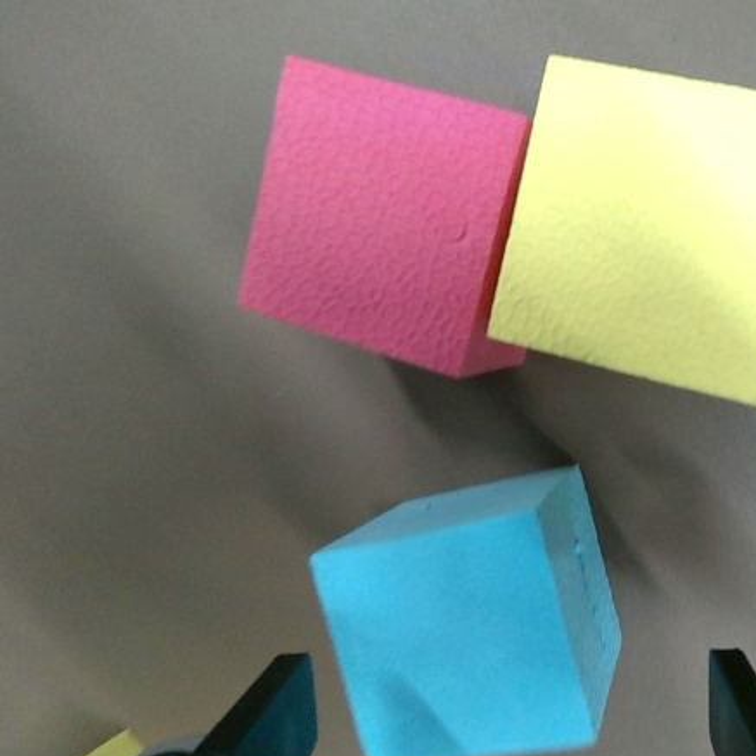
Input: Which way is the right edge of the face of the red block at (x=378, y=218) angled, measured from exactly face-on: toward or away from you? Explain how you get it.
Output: Normal (right, down, forward): [-0.42, 0.07, -0.90]
Result: toward me
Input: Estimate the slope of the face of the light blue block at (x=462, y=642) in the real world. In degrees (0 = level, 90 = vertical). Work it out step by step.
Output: Normal (right, down, forward): [-0.42, 0.04, -0.91]
Up: [-0.44, 0.07, -0.90]
Result: 2°
